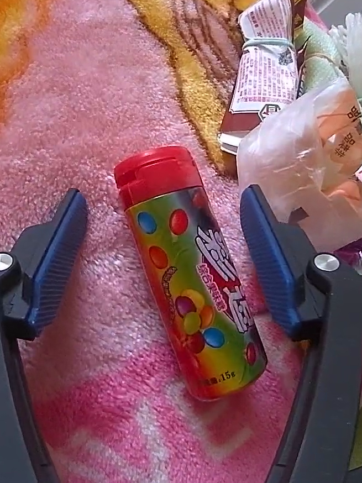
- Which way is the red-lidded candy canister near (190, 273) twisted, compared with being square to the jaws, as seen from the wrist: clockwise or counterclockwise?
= Counterclockwise.
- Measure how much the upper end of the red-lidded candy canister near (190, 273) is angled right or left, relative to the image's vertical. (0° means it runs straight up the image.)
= 19° left.
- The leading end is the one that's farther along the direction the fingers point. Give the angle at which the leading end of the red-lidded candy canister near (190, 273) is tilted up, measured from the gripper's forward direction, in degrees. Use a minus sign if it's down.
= 51
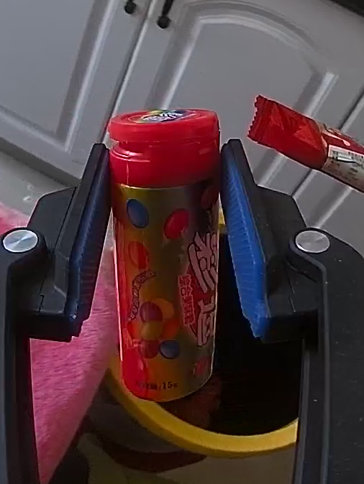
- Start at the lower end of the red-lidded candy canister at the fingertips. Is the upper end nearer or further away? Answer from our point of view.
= Nearer.
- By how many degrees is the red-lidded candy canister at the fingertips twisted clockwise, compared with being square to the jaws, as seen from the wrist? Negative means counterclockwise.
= -1
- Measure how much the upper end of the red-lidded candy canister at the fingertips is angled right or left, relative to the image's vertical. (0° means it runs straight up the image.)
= 1° left.
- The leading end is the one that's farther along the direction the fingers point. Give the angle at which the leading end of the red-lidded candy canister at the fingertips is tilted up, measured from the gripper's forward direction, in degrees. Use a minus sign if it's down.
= 74
